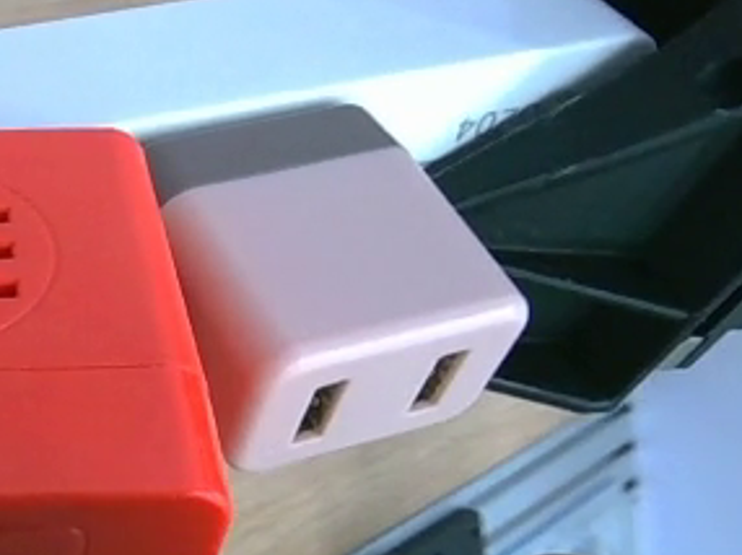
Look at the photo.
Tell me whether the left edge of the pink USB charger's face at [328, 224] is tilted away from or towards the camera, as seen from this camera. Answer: Towards the camera.
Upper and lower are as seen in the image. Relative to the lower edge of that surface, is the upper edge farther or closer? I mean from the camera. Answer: Farther.
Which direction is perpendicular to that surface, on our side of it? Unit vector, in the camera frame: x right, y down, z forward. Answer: [0.27, -0.69, -0.67]
